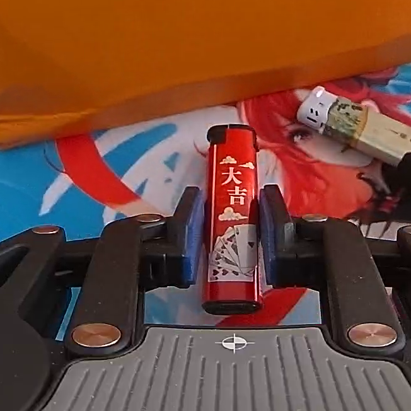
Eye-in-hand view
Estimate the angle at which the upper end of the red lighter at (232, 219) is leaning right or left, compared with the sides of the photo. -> right by 2 degrees
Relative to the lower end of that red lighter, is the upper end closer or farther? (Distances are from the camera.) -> farther
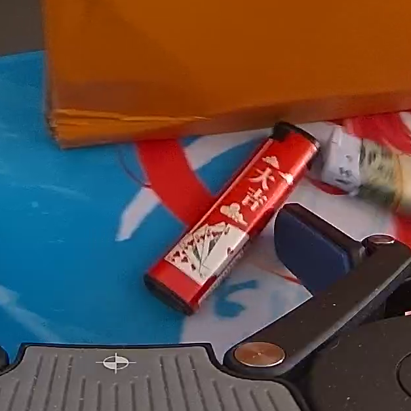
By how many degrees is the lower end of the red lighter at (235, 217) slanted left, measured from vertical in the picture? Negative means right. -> 39
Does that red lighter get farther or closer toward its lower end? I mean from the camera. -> closer
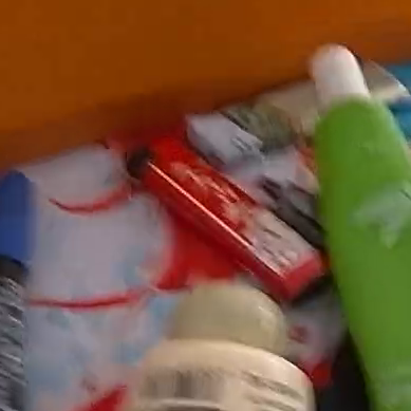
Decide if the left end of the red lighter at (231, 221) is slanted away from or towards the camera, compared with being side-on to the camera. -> away
